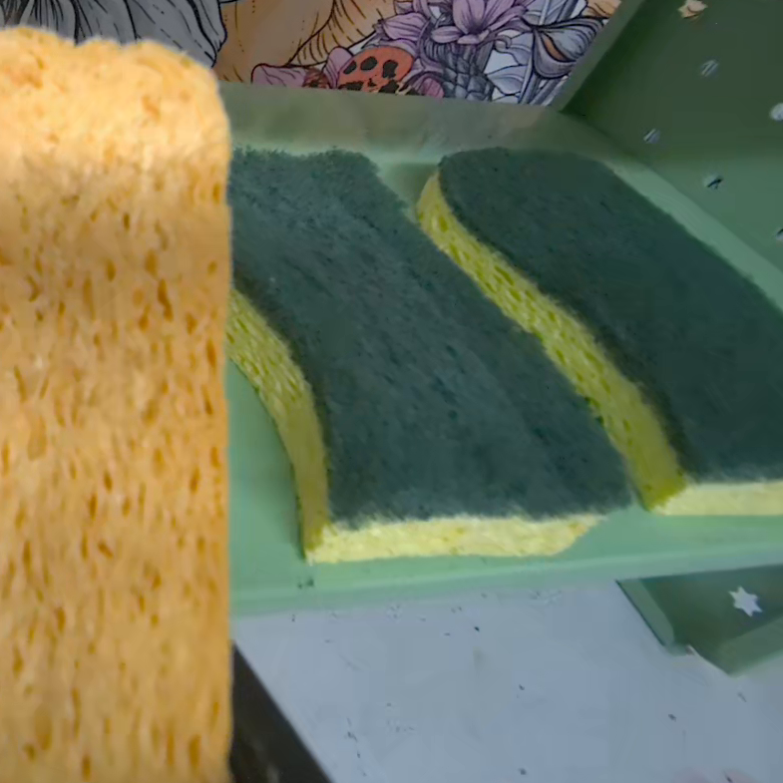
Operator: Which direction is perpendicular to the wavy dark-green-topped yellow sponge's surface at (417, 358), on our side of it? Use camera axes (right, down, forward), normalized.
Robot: x=0.52, y=-0.60, z=-0.61
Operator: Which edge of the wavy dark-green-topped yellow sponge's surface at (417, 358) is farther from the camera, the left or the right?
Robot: Right
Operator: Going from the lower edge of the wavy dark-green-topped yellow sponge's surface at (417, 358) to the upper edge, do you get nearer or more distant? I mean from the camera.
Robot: More distant
